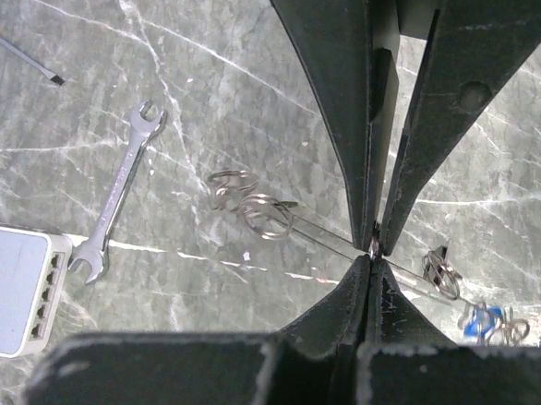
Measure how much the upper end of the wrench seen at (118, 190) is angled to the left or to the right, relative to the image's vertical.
to the right by 22 degrees
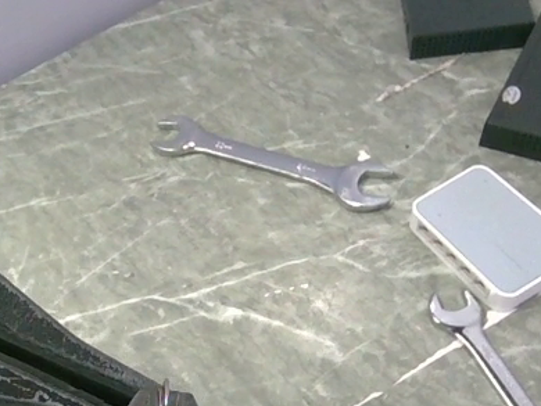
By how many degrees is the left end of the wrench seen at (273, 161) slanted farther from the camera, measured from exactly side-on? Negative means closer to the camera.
23
